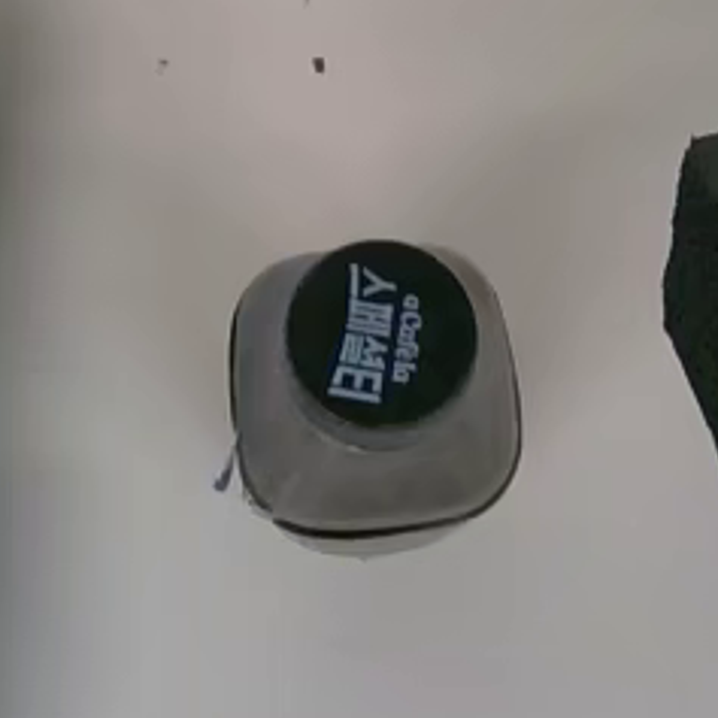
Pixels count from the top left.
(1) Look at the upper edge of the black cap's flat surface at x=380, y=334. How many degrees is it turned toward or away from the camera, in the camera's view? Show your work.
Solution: Normal (right, down, forward): x=0.00, y=-0.15, z=-0.99
Result: away from the camera by 10°
